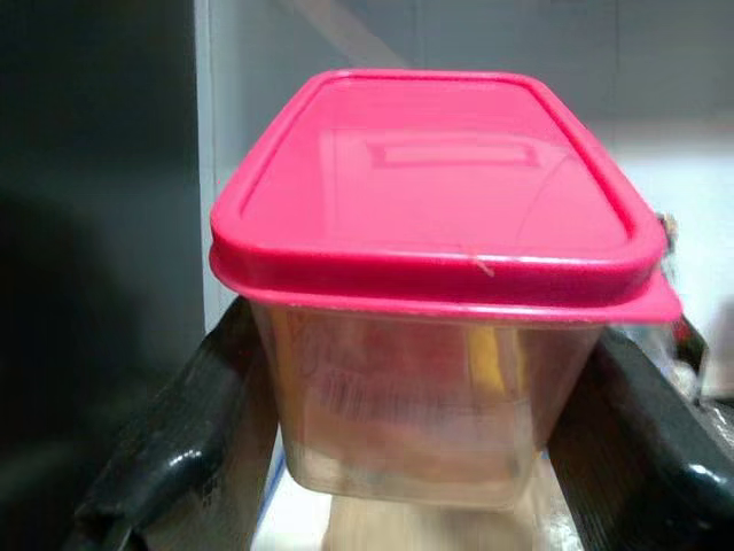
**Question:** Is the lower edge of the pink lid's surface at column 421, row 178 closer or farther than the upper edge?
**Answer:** Closer

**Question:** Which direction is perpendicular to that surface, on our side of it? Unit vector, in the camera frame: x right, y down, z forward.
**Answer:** [0.00, -0.81, -0.59]

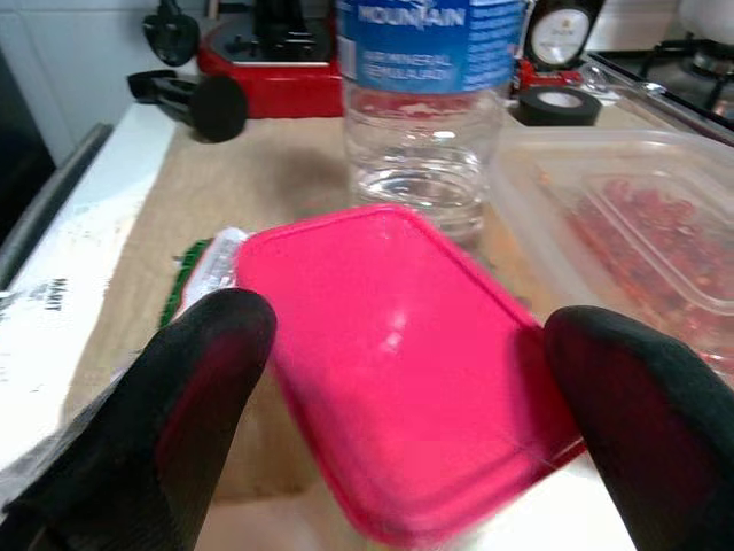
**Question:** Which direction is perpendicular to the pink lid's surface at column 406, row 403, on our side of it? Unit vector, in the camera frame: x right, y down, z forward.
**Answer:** [-0.06, -0.71, -0.70]

